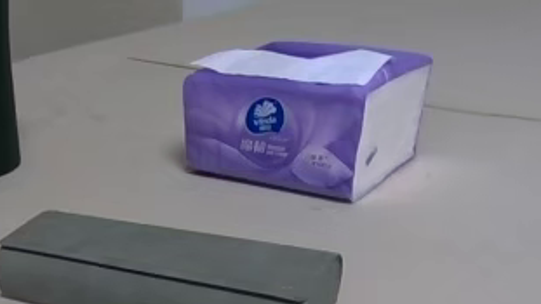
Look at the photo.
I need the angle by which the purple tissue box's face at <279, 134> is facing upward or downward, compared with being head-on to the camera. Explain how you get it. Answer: Normal (right, down, forward): (-0.48, 0.22, -0.85)
Result: down by 13°
